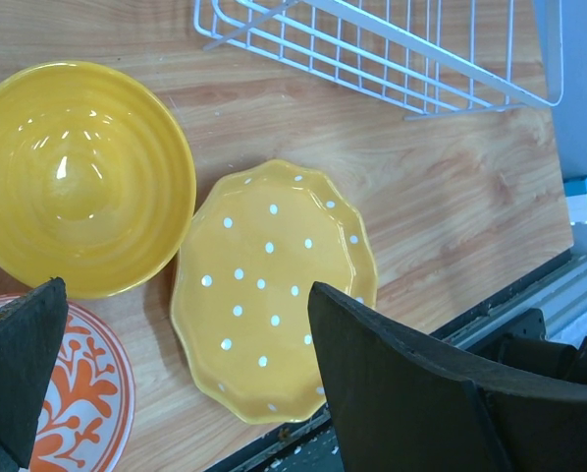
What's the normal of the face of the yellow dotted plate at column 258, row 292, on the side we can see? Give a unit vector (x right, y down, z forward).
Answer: (0.66, -0.05, -0.75)
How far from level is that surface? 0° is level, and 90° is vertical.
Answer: 0 degrees.
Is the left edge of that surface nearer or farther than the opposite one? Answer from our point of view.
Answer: Nearer.
